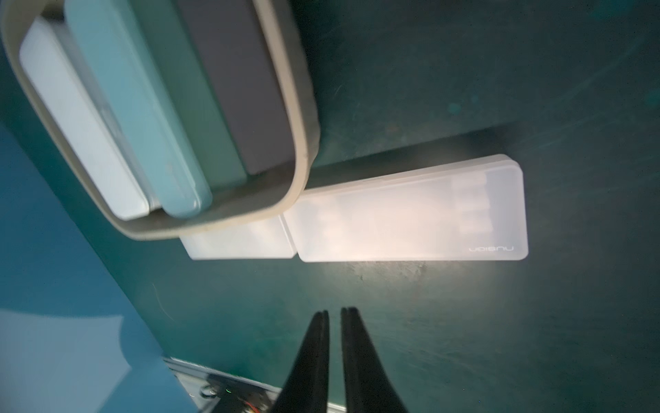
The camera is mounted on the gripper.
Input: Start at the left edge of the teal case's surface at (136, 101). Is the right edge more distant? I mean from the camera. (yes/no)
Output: No.
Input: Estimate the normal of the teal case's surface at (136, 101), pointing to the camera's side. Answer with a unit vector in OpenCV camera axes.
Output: x=-0.36, y=0.41, z=-0.84
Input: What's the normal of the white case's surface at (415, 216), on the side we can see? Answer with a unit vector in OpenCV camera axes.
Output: x=-0.39, y=0.40, z=-0.83
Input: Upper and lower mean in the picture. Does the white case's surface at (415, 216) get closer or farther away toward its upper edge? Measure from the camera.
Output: Closer.
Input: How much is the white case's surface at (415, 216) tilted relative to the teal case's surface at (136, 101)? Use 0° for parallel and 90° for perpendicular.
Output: 2 degrees.
